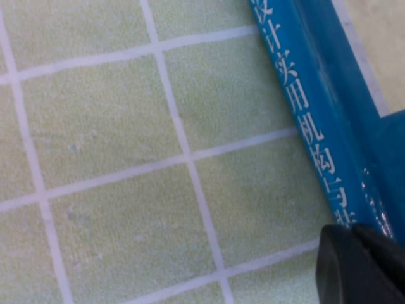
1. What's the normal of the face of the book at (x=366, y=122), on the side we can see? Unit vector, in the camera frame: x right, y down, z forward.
(-0.78, 0.13, -0.61)
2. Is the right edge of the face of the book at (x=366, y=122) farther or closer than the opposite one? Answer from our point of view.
closer
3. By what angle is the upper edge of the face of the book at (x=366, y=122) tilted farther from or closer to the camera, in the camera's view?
5° closer
